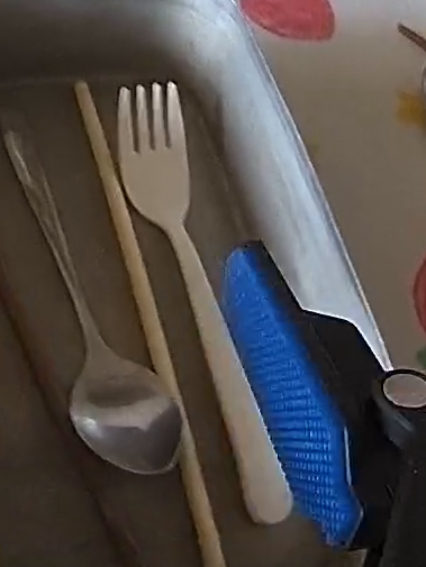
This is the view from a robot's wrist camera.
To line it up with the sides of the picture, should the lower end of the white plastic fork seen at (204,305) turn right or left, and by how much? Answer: Turn it left by 19°
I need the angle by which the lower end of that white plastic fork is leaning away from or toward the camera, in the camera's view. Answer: Toward by 18°
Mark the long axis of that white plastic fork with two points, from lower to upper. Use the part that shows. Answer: (276,522) and (124,87)
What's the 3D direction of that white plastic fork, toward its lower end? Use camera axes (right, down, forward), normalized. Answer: x=0.33, y=0.89, z=-0.30
